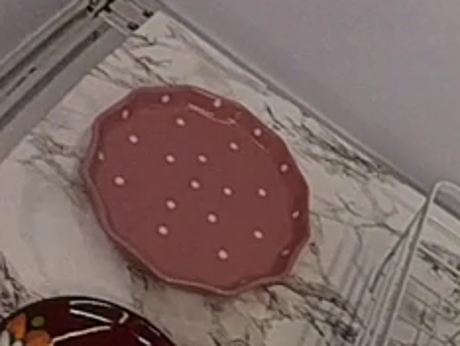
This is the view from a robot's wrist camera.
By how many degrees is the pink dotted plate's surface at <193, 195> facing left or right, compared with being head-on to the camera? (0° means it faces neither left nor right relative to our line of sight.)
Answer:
right by 23 deg
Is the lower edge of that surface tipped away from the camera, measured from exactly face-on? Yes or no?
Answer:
no
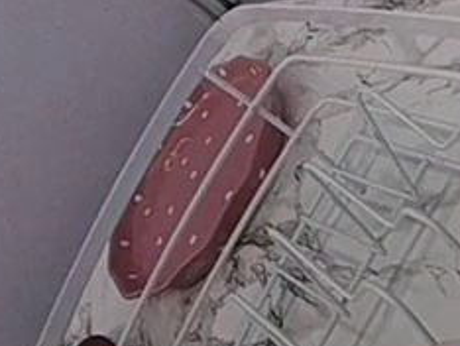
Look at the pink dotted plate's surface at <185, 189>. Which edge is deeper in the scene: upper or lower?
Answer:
upper
